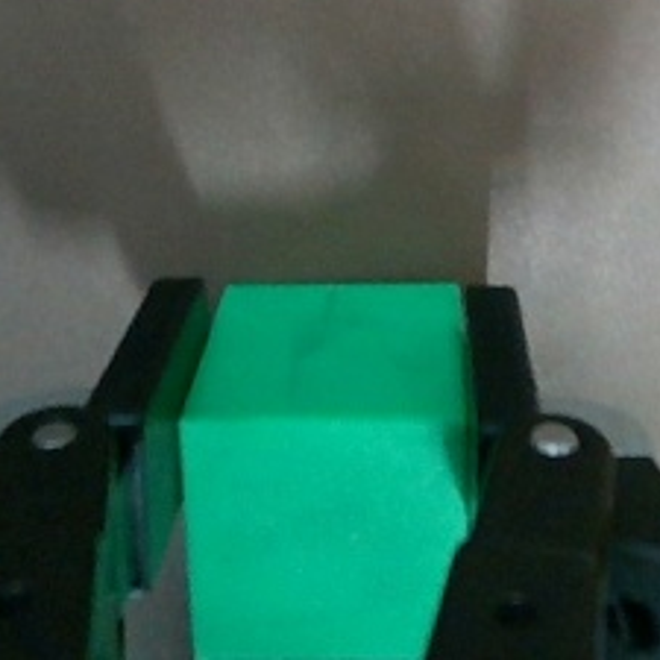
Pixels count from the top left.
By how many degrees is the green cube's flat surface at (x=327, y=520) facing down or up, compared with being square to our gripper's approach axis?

down by 6 degrees

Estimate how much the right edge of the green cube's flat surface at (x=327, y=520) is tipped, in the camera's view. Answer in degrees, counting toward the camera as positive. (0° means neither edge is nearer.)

4

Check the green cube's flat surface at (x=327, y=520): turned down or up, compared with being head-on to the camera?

down

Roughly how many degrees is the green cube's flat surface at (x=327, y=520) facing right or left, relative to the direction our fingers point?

0 degrees

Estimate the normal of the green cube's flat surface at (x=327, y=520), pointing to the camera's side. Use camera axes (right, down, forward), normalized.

(-0.06, 0.48, -0.87)

